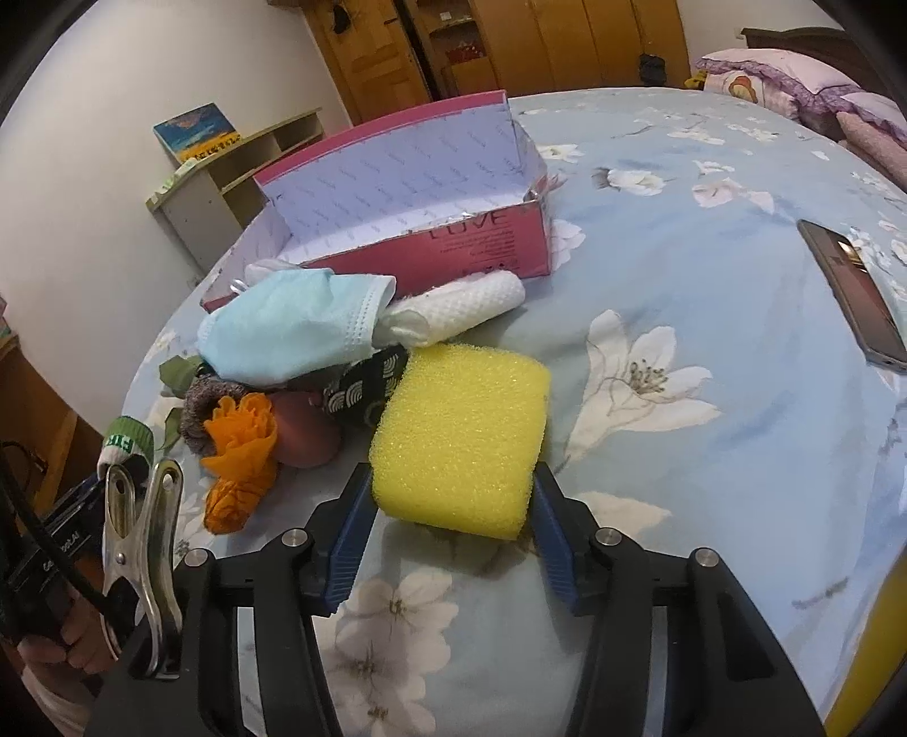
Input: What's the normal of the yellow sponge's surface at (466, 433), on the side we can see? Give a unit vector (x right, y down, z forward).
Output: [-0.11, -0.60, -0.79]
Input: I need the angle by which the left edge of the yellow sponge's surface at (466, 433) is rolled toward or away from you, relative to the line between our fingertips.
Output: 6 degrees away
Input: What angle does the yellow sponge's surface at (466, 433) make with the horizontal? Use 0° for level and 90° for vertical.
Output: 13 degrees
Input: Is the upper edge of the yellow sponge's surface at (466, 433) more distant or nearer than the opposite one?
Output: more distant
